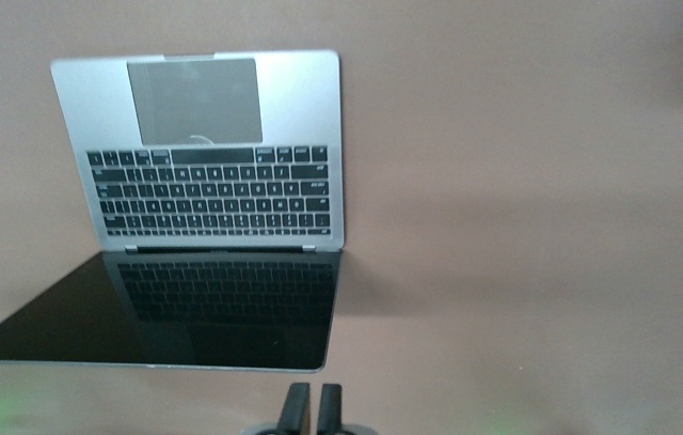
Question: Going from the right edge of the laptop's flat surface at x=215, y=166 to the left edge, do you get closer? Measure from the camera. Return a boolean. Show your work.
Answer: Normal (right, down, forward): [-0.08, 0.29, -0.96]
Result: false

